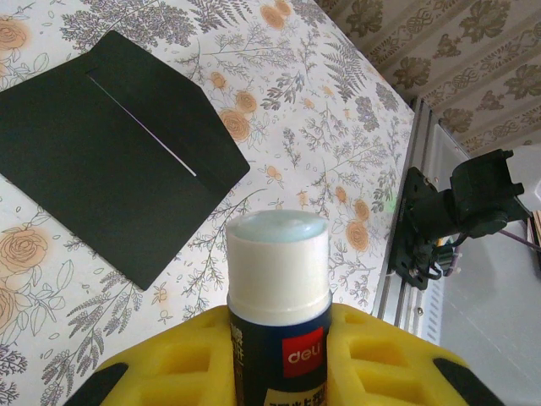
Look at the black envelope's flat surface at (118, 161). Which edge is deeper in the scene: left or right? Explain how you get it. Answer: Normal (right, down, forward): (0.55, -0.33, -0.76)
Result: Right.
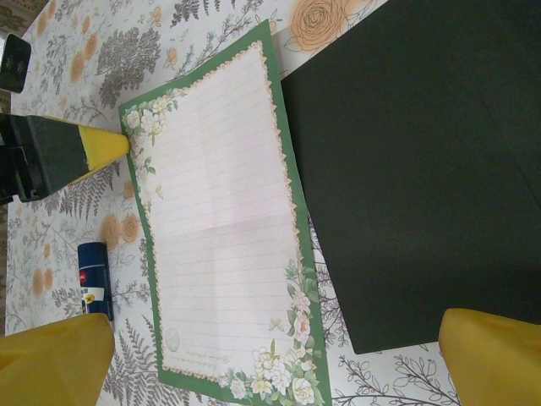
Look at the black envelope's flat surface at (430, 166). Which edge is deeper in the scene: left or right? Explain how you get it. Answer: Normal (right, down, forward): (-0.61, -0.06, -0.79)
Result: Left.
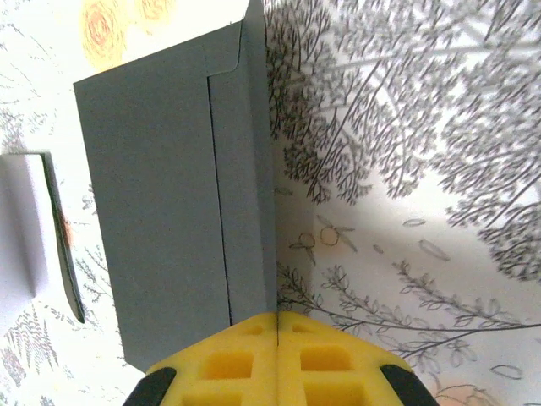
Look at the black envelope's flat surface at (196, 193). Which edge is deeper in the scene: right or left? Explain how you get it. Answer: Normal (right, down, forward): (-0.58, 0.20, -0.79)
Result: Left.
